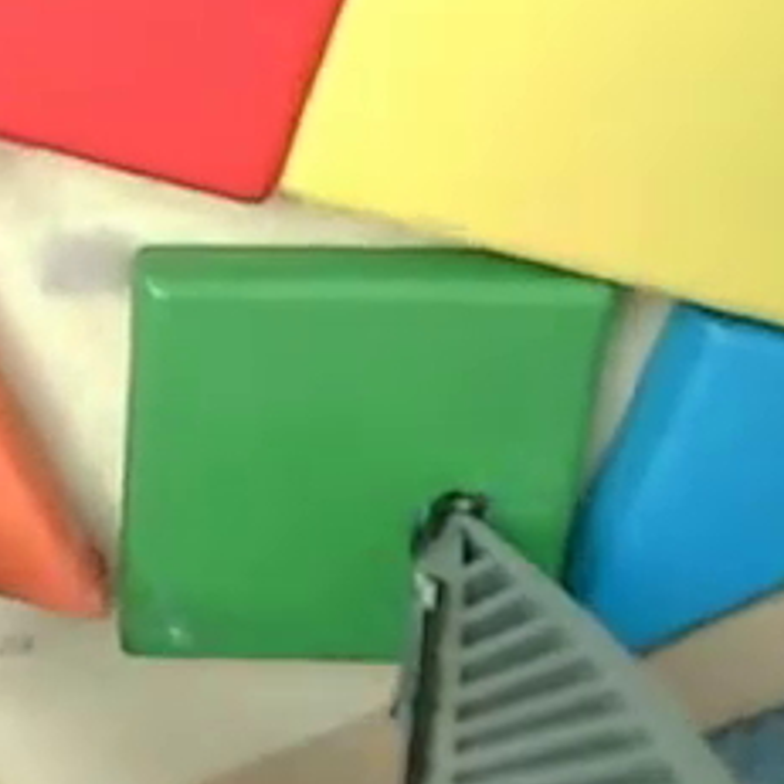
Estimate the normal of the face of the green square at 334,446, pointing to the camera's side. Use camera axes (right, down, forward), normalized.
(0.18, 0.45, -0.87)
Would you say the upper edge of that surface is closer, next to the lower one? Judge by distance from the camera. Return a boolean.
True
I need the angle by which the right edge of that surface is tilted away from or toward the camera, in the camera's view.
Away by 10°.
